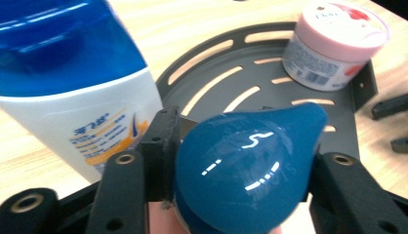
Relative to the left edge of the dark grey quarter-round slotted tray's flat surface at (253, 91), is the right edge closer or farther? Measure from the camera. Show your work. Normal (right, down, forward): [0.08, -0.55, -0.83]
Result: farther
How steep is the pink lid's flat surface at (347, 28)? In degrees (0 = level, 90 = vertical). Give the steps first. Normal (right, down, forward): [0.07, -0.55, -0.83]
Up: [0.08, -0.57, -0.82]
Result: 1 degree
